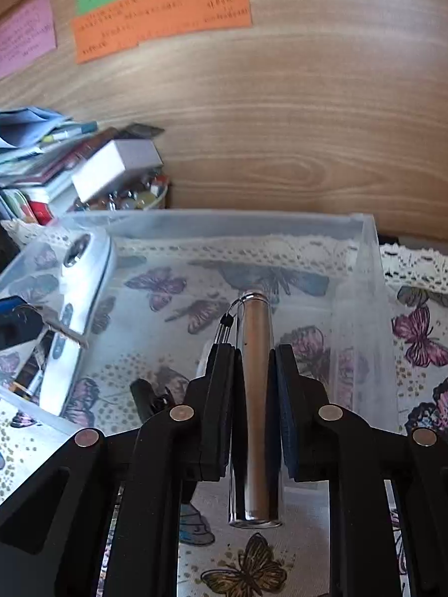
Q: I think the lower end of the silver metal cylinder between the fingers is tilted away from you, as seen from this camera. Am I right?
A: Nope
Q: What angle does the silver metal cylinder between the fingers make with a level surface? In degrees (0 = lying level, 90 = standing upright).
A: 3 degrees
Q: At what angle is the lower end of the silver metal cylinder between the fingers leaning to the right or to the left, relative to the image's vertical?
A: 2 degrees right
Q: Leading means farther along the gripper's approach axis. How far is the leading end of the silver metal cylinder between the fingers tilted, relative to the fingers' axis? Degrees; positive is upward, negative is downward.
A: 26
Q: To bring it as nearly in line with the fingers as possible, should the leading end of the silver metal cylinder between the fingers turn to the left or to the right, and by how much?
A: Turn it 1 degree right
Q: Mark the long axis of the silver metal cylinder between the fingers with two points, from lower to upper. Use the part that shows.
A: <261, 528> and <253, 292>
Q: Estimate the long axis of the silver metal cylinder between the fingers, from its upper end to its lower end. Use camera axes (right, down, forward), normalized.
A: x=-0.05, y=0.70, z=-0.71
